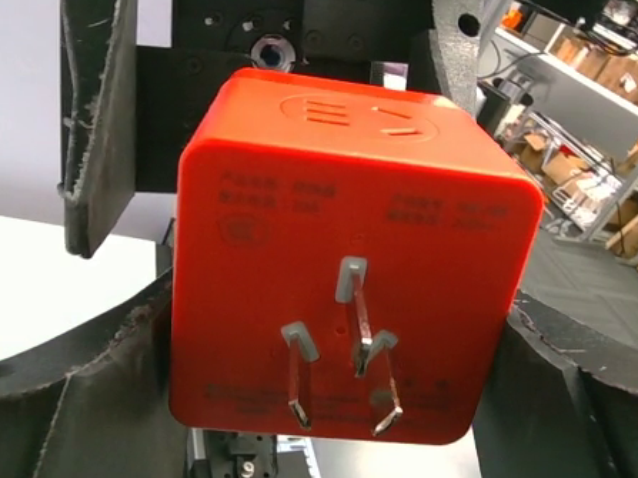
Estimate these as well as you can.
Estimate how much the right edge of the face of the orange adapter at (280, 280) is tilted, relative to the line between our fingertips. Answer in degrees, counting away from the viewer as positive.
3
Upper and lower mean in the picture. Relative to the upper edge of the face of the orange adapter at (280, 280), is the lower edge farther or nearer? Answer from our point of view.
Farther
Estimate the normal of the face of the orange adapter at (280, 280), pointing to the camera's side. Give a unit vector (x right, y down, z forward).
(0.02, 0.42, -0.91)
